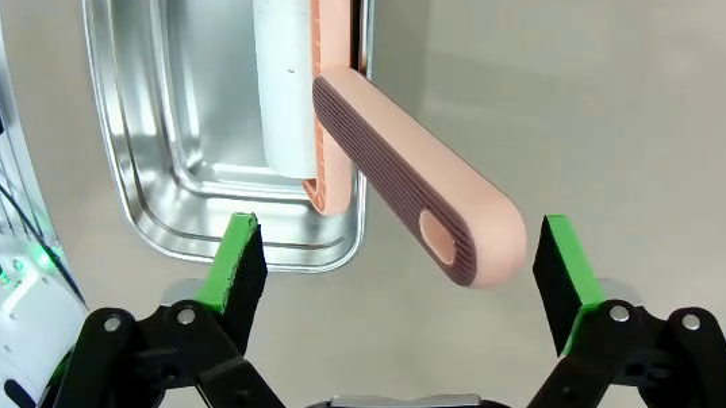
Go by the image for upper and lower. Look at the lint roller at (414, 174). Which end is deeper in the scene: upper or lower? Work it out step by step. Ends: lower (509, 276); upper (321, 71)
Axis, upper to lower (right, down, forward): [0.40, 0.57, -0.72]
Result: Upper
